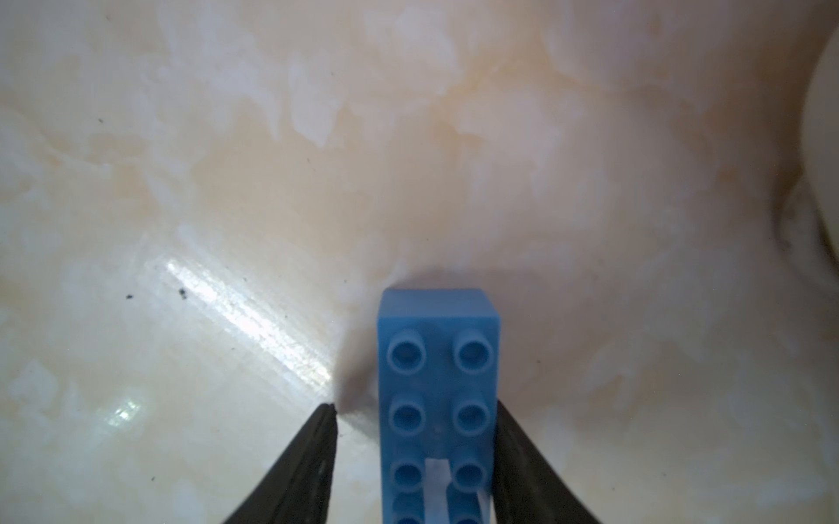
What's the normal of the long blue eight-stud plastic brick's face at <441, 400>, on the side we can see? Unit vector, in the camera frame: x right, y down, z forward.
x=0.02, y=0.18, z=-0.98

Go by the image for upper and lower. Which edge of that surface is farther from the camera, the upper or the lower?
Lower.

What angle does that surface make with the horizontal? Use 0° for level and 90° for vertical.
1°.

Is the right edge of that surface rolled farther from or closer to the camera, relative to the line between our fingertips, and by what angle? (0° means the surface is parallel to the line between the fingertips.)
0°.

